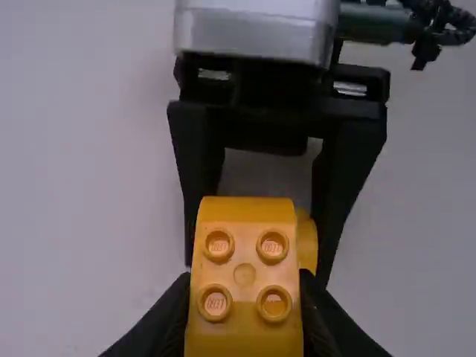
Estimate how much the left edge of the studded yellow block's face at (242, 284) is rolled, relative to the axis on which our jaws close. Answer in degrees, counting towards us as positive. 1
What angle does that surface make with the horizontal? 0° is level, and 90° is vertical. 8 deg
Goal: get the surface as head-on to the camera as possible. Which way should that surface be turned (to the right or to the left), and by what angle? 0 deg
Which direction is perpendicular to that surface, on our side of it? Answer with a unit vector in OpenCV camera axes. (-0.01, -0.44, -0.90)
